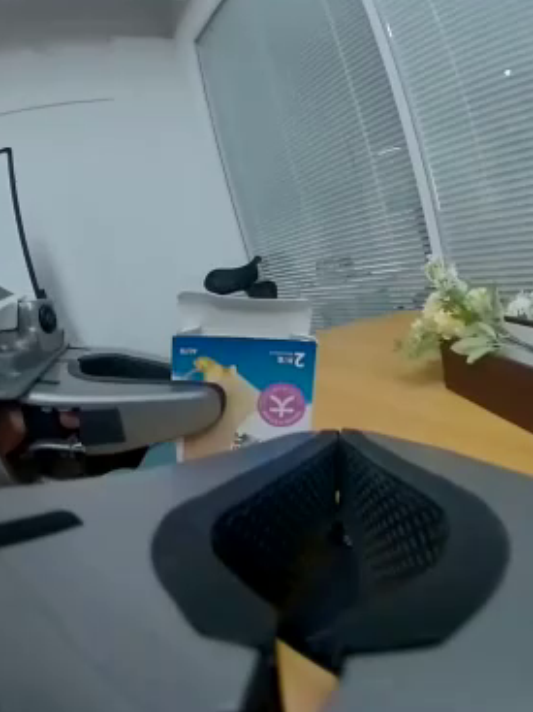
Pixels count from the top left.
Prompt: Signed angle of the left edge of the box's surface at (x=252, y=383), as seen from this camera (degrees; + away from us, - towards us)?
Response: 0

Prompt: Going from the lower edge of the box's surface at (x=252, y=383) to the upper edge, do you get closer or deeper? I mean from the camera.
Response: closer

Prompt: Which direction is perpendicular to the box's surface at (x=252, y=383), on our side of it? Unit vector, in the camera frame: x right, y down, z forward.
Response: (0.04, 0.27, -0.96)

